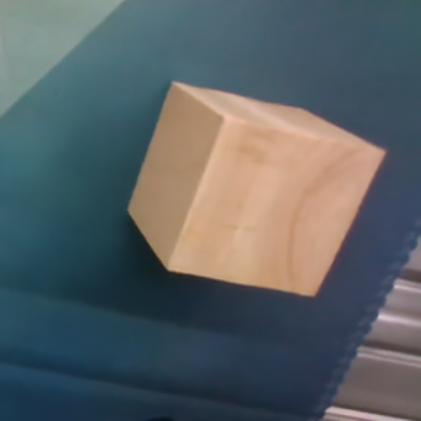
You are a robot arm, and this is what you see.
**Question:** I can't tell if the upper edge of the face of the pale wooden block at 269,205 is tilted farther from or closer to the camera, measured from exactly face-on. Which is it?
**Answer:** Closer.

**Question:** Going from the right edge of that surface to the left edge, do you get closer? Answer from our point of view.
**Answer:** Yes.

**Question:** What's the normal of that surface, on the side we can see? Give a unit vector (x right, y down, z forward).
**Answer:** x=0.34, y=0.35, z=-0.87

